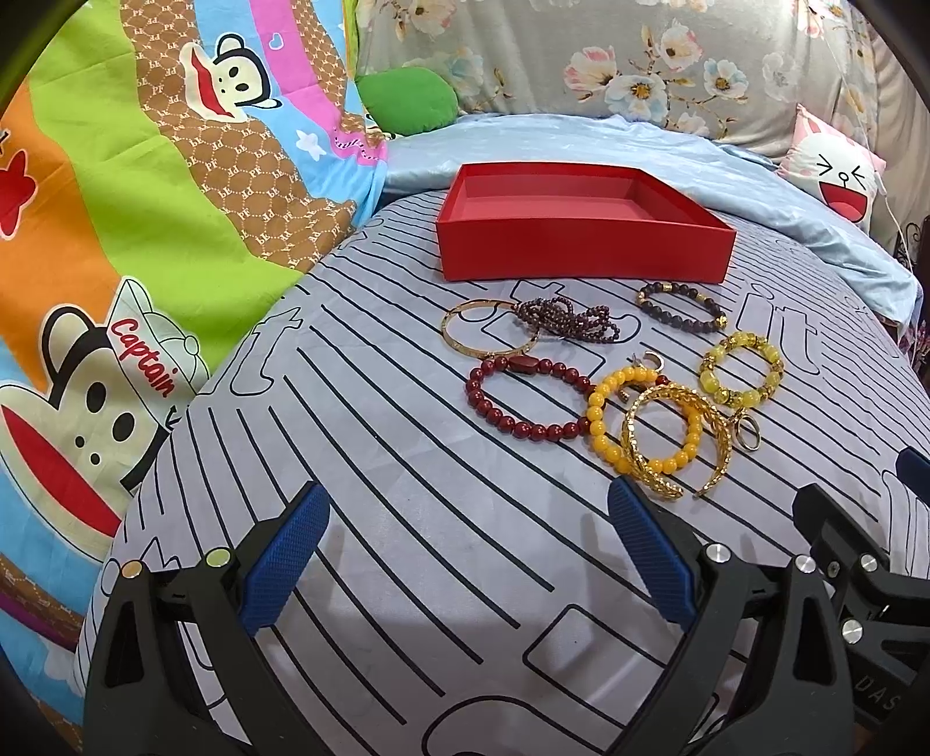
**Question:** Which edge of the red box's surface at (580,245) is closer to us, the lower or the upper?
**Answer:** the upper edge

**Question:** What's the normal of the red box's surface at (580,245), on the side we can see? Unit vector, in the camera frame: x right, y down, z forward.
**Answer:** [-0.06, 0.72, -0.69]

